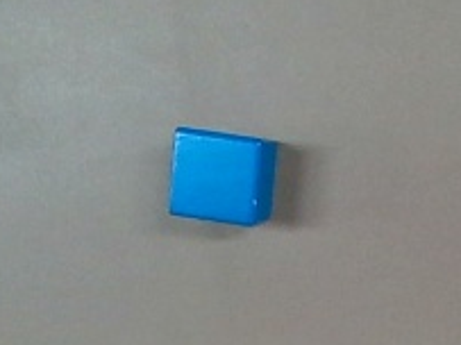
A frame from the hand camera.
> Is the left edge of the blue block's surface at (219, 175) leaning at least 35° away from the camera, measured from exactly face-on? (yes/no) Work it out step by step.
Normal (right, down, forward): [-0.28, 0.01, -0.96]
Result: No.
